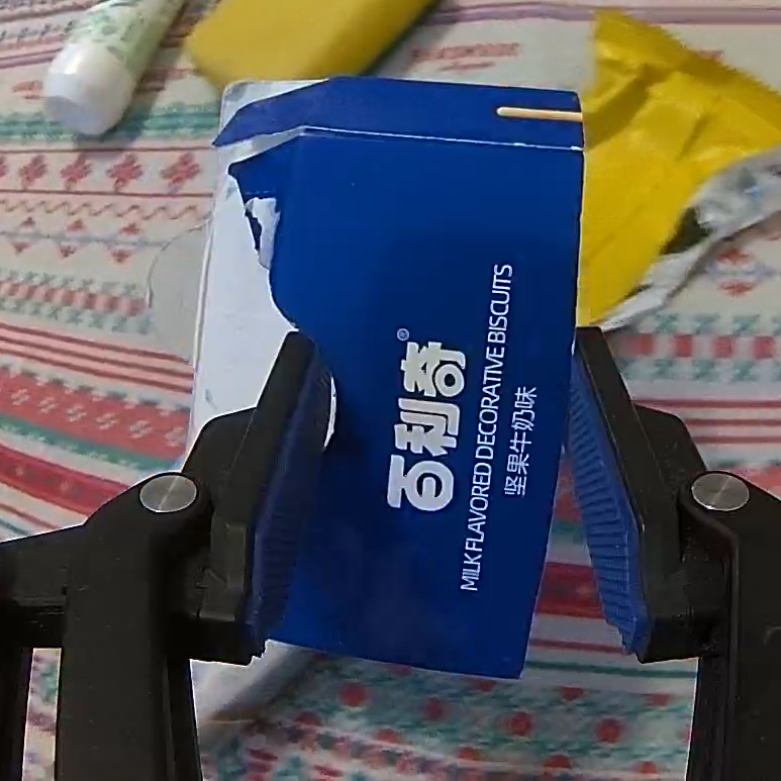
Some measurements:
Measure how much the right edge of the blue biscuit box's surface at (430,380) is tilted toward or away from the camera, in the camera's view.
toward by 7 deg
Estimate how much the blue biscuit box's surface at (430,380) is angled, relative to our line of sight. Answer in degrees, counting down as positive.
8
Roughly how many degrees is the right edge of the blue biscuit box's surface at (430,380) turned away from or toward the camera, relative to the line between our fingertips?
toward by 7 deg
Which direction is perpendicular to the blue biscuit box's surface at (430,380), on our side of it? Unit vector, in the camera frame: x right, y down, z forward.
[-0.18, 0.14, -0.97]
